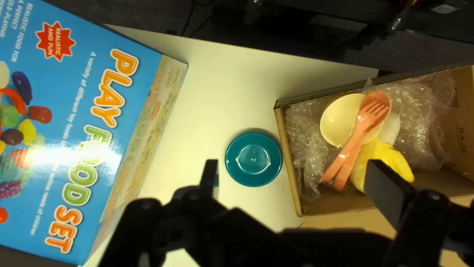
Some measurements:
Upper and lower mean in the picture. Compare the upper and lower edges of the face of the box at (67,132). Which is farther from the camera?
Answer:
lower
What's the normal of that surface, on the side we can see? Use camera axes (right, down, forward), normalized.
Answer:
(0.04, 0.20, -0.98)
